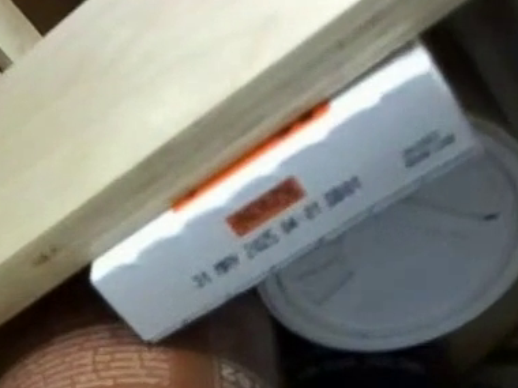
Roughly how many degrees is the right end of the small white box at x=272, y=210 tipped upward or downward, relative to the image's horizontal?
32 deg upward.

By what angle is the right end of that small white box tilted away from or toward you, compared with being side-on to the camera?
11 deg toward me.

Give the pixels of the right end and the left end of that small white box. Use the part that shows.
x=454, y=96 and x=110, y=311

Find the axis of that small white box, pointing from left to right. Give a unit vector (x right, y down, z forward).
[0.83, -0.52, -0.19]

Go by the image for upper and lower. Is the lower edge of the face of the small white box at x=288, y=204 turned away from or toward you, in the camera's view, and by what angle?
28 deg away from me.

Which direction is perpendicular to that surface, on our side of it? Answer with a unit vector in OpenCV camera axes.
[0.07, 0.45, -0.89]

